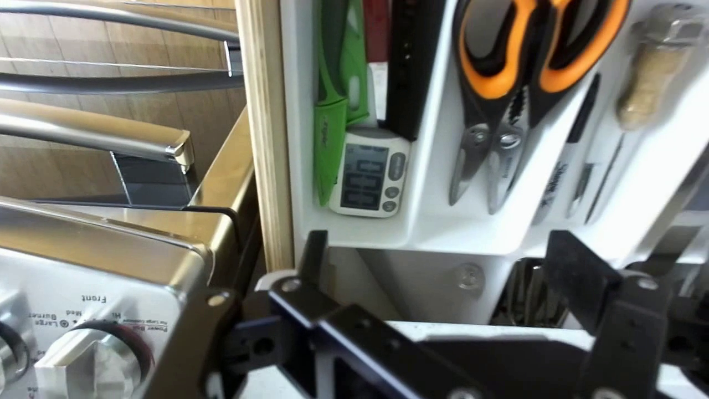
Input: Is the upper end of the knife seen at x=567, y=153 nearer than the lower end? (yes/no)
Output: yes
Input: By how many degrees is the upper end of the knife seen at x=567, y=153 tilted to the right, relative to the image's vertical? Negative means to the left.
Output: 23
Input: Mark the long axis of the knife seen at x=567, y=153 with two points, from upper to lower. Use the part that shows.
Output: x=601, y=74 and x=536, y=226
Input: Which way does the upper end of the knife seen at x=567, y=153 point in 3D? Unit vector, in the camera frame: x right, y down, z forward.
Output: x=0.02, y=-0.77, z=-0.64
